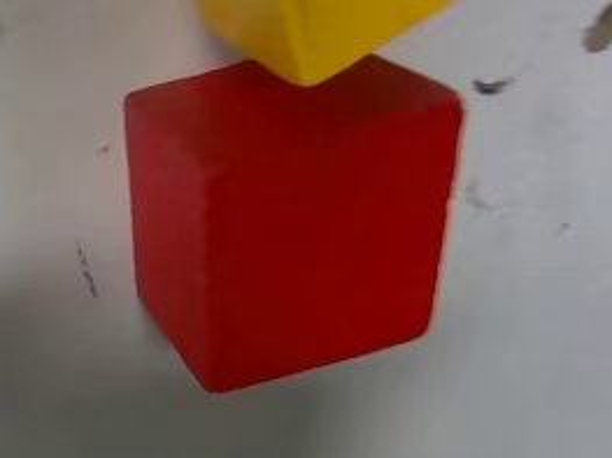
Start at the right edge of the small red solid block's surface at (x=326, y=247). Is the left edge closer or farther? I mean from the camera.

closer

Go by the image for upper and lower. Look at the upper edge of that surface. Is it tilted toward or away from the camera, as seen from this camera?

toward

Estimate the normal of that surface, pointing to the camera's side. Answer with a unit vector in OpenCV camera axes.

(0.46, 0.35, -0.82)

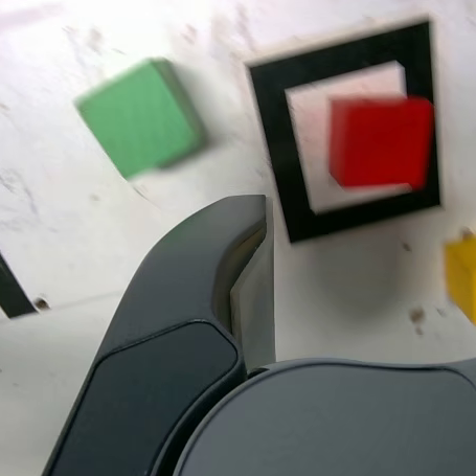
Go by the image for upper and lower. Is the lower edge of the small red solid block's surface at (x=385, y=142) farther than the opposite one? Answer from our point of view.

yes

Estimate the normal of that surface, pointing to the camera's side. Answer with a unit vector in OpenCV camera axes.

(0.01, 0.42, -0.91)

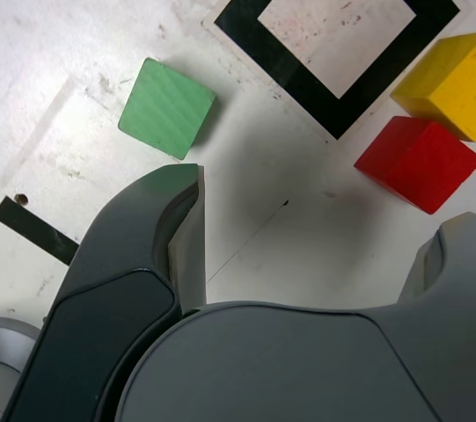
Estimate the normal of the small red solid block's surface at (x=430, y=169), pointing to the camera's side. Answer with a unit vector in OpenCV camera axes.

(0.12, 0.32, -0.94)

